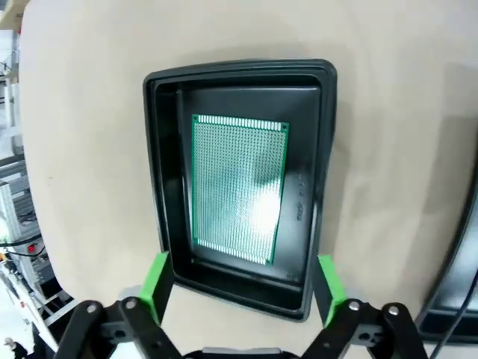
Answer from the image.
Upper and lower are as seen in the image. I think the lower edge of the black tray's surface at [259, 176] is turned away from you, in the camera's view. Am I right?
Yes.
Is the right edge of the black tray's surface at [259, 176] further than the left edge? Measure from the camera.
No.
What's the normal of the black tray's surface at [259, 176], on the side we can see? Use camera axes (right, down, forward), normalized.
(-0.41, 0.28, -0.87)
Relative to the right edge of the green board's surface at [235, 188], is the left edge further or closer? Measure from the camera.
Further.
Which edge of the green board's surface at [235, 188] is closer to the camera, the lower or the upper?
Upper.
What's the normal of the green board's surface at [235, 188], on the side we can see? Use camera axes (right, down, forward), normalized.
(-0.41, 0.28, -0.87)
